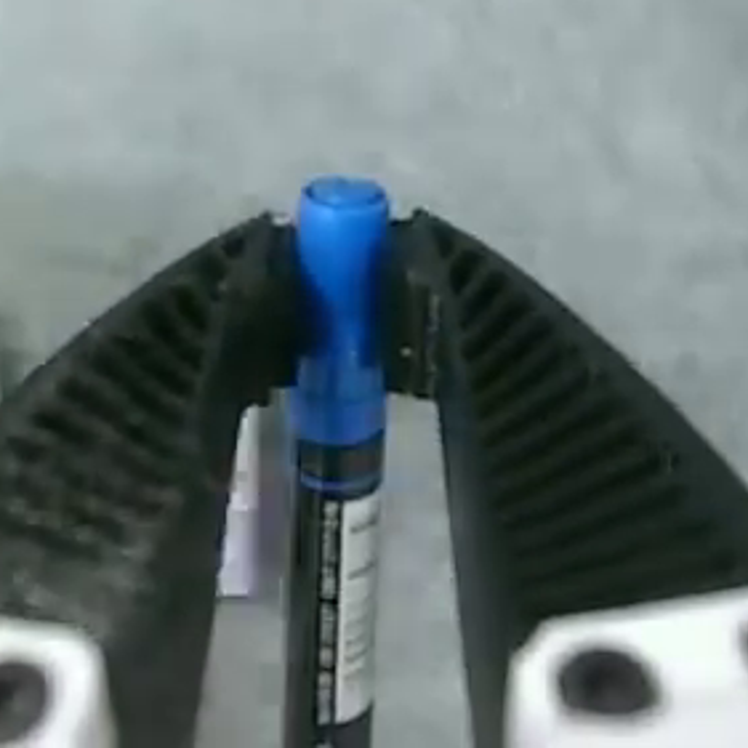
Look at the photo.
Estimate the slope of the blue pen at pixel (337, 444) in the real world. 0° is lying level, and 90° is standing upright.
9°
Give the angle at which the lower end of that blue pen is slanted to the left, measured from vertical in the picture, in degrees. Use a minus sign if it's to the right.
1
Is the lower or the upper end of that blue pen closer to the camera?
The upper end
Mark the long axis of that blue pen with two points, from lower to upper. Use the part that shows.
(331, 746) and (342, 180)
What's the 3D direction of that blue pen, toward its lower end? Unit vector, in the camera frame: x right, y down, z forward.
[-0.02, 0.93, 0.38]
